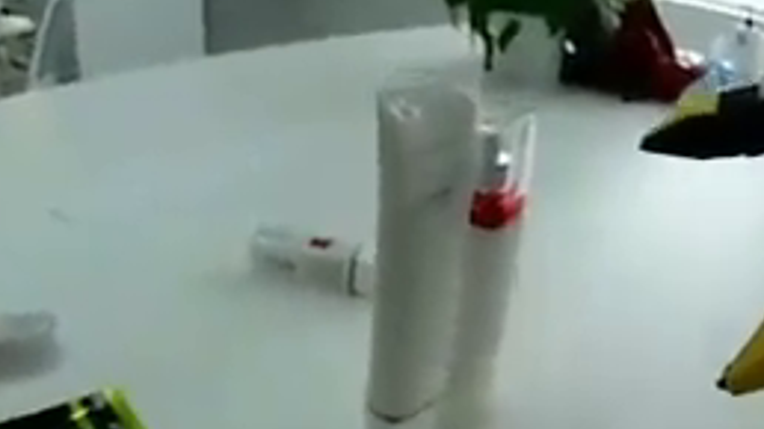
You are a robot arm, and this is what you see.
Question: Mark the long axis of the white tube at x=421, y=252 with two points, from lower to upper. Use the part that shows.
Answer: x=406, y=423 and x=427, y=80

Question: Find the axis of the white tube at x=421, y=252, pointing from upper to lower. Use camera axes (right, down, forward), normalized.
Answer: (-0.02, 0.92, 0.39)

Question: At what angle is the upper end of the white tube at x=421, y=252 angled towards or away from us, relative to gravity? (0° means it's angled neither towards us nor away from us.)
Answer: Away from us by 2 degrees.

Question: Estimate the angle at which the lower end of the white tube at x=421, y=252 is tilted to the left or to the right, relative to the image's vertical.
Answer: To the left by 4 degrees.

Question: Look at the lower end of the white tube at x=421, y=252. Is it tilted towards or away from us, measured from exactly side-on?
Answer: Away from us.

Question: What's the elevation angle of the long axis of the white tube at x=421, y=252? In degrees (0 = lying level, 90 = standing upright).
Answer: 88 degrees.

